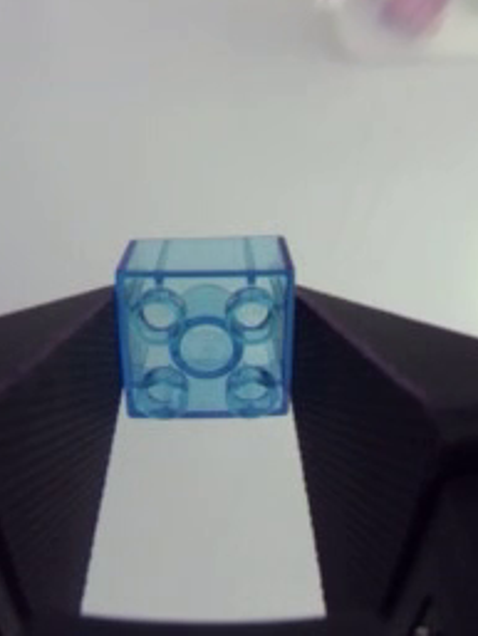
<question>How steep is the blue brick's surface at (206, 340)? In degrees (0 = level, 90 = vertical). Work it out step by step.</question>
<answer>Normal (right, down, forward): [0.04, 0.38, -0.92]
Up: [0.15, -0.01, -0.99]
Result: 24°</answer>
